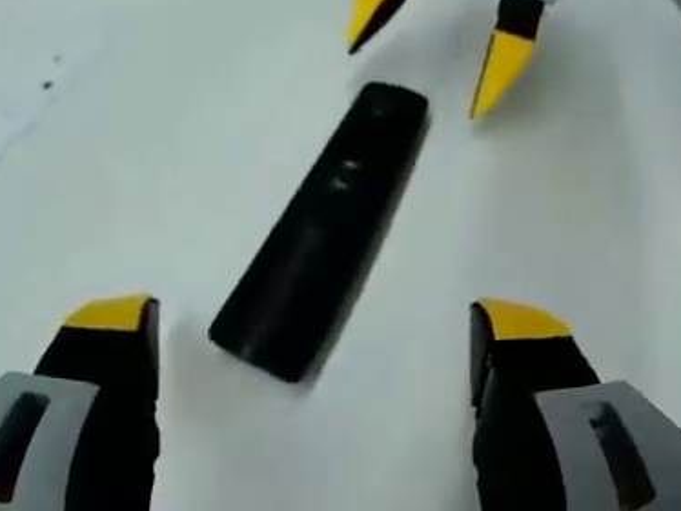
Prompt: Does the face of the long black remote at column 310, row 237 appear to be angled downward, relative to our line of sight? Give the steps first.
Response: Normal (right, down, forward): (0.09, -0.40, -0.91)
Result: No.

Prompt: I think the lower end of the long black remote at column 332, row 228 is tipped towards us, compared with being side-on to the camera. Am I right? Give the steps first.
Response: Ends: lower column 257, row 368; upper column 400, row 84
Axis, upper to lower (right, down, forward): (-0.39, 0.83, -0.40)
Result: Yes.

